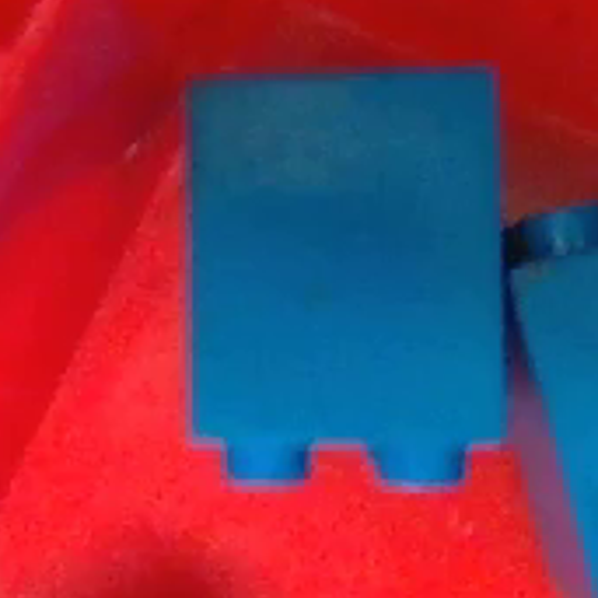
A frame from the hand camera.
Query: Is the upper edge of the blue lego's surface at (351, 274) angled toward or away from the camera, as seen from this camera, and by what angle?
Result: Away by 1 degree
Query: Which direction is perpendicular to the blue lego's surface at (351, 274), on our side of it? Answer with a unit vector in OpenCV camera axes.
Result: [-0.02, 0.00, -1.00]
